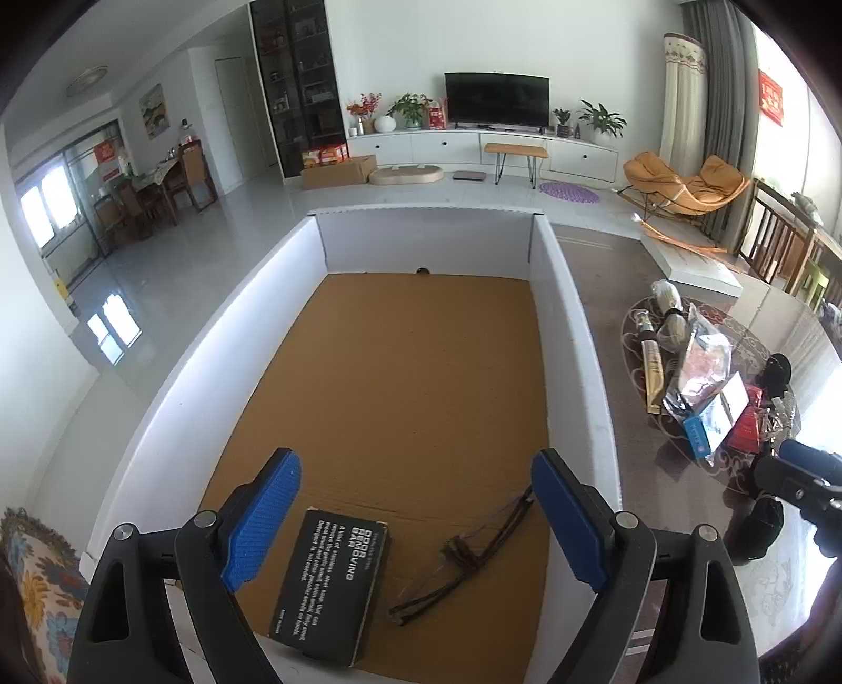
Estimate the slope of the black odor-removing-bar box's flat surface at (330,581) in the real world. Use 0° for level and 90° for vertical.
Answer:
5°
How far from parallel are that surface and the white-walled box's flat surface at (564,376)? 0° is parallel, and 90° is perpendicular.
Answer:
87°
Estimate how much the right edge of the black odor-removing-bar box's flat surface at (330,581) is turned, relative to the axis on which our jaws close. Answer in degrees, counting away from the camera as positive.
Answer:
-4
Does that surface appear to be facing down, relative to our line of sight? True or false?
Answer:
false
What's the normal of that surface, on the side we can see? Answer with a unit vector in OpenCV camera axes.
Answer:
[-0.04, -0.77, -0.64]
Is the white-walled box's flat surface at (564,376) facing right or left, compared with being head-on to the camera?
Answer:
left
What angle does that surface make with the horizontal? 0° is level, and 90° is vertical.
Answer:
87°
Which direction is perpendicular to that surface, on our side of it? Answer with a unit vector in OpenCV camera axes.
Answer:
[-0.98, -0.03, 0.19]
